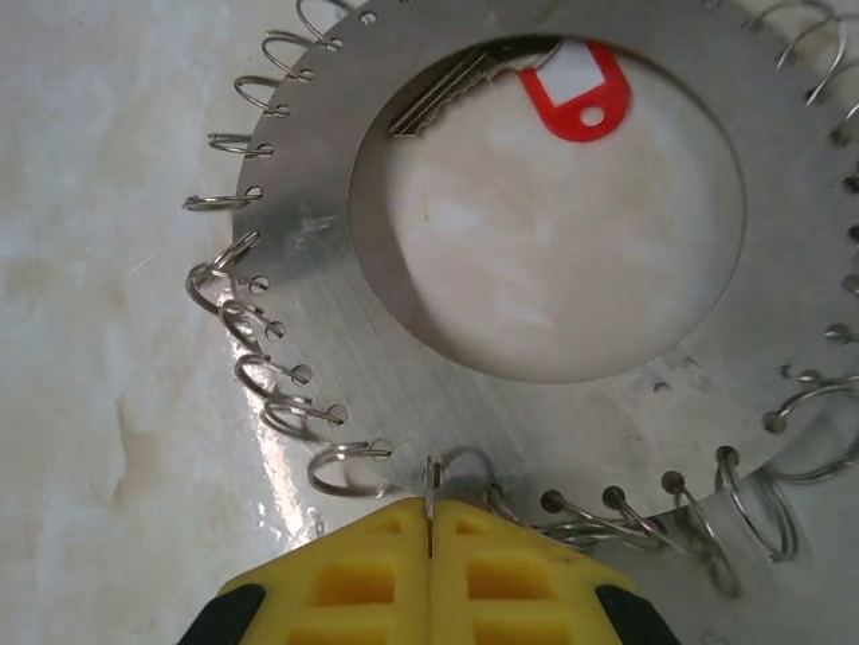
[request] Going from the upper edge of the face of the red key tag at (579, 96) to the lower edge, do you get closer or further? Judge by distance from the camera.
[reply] closer
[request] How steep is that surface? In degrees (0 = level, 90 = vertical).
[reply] 1°
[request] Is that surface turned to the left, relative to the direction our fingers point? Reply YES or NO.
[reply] YES
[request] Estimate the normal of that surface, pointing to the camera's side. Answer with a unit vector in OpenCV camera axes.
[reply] [-0.17, -0.21, -0.96]
